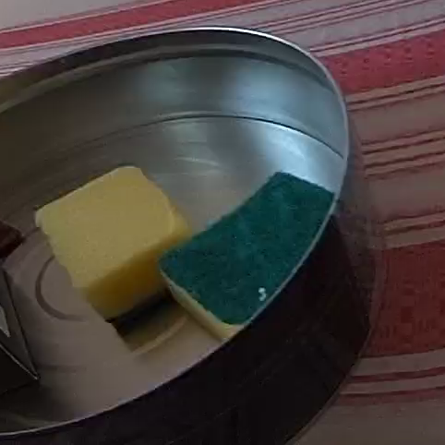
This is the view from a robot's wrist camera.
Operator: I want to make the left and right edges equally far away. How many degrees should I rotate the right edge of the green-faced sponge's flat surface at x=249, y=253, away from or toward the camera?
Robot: turn it away from the camera by 23 degrees
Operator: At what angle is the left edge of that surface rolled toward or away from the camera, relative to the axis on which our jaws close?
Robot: away from the camera by 21 degrees
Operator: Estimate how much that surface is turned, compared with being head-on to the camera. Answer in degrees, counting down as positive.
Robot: -35
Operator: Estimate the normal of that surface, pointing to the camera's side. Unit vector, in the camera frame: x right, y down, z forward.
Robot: (-0.35, -0.59, -0.72)
